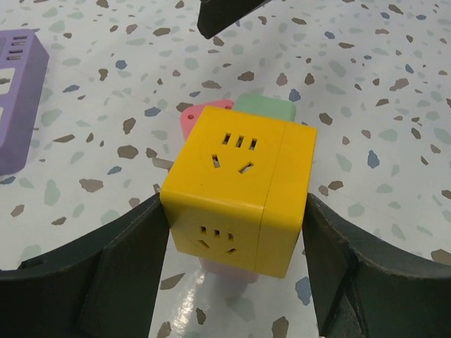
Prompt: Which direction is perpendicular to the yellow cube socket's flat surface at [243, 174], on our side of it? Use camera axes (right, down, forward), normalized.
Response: [-0.04, -0.60, -0.80]

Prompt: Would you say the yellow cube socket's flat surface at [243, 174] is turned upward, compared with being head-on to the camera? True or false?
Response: true

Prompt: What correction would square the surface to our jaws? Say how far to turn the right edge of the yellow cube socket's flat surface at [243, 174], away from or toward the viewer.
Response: turn it toward the viewer by 1 degree

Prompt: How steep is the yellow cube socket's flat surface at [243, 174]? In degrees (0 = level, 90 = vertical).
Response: 6 degrees

